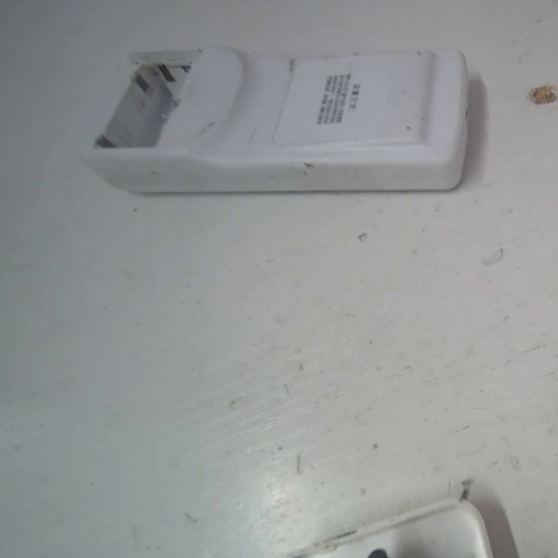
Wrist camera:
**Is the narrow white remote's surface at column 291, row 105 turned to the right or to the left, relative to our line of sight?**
Left.

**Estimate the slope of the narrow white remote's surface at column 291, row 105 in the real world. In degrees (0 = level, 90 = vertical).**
2°.

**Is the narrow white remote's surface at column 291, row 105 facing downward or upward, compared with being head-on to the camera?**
Up.

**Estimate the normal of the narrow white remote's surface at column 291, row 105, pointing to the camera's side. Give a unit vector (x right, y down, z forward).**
(-0.45, -0.50, -0.74)

